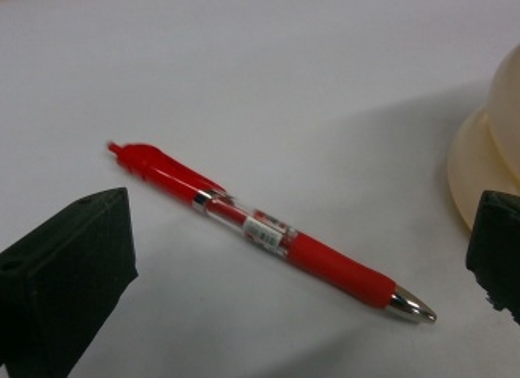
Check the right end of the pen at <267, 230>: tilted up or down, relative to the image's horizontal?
down
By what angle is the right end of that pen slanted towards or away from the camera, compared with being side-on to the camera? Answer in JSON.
{"direction": "towards", "degrees": 18}
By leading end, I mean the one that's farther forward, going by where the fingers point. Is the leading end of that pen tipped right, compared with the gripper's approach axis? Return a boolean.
false
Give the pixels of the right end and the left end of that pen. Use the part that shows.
<432, 324> and <110, 141>
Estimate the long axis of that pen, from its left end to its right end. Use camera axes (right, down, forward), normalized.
[0.84, 0.44, -0.31]
